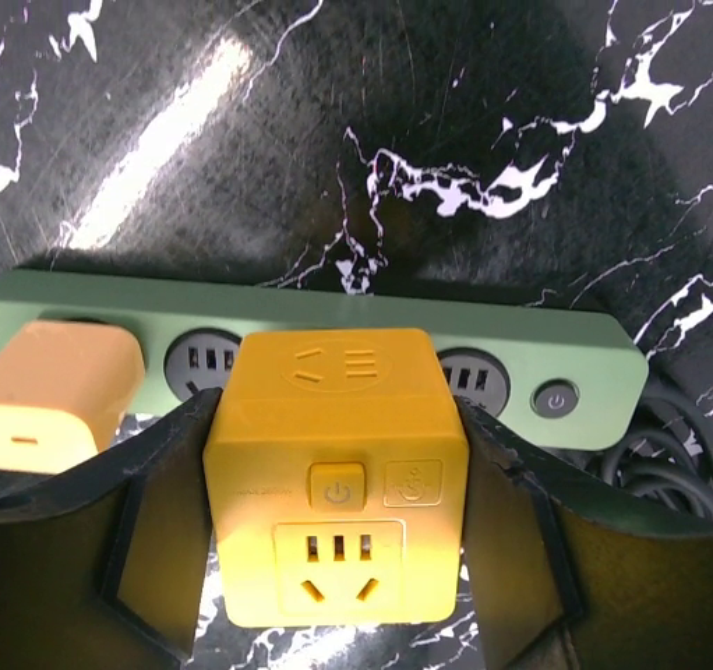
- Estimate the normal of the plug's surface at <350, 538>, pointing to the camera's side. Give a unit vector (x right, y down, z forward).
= (0.04, 0.32, -0.95)
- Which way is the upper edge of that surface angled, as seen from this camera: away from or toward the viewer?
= toward the viewer
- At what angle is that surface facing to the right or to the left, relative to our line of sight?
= 2° to the right
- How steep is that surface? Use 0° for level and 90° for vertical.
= 10°
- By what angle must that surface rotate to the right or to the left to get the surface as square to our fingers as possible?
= turn it 2° to the left
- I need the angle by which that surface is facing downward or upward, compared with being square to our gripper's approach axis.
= 31° upward
